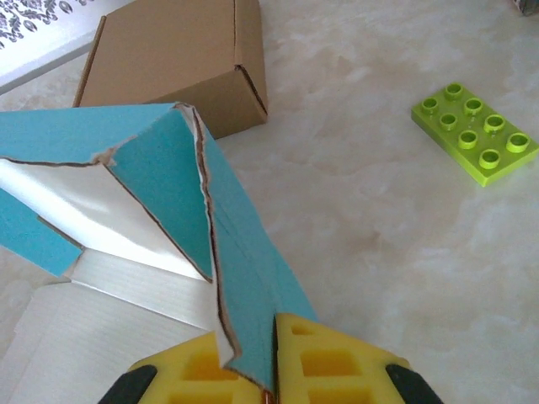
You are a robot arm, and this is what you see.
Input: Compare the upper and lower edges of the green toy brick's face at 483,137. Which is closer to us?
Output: lower
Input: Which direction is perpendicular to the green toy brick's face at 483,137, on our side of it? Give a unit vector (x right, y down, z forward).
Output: x=-0.40, y=-0.43, z=-0.81
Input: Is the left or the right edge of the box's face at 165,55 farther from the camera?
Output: left
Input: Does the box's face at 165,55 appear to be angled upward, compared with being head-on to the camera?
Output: yes
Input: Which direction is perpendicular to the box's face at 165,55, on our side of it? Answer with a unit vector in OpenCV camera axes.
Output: x=-0.35, y=-0.44, z=-0.83
